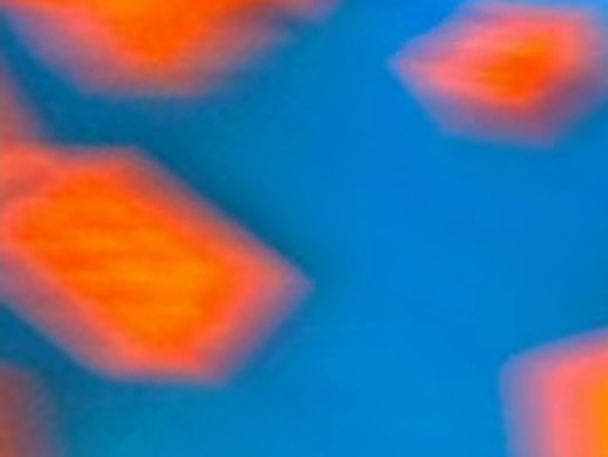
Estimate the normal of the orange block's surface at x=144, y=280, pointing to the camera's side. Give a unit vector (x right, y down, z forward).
(-0.37, -0.44, -0.82)
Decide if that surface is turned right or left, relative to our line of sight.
left
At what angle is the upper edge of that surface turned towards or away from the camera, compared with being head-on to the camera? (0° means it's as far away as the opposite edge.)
27 deg away from the camera
